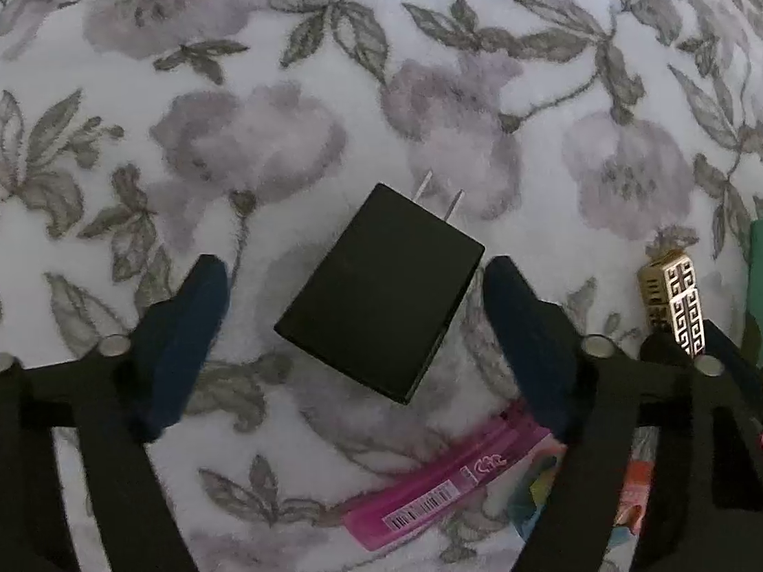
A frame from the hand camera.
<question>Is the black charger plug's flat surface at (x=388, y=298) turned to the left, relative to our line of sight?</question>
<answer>Nope.</answer>
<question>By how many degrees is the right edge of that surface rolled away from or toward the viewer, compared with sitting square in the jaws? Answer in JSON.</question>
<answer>{"direction": "away", "degrees": 7}</answer>
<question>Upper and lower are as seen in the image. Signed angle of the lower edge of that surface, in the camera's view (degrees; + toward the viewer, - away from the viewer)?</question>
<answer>1</answer>
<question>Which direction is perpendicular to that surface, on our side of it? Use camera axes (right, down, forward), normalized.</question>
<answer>x=0.21, y=-0.04, z=-0.98</answer>
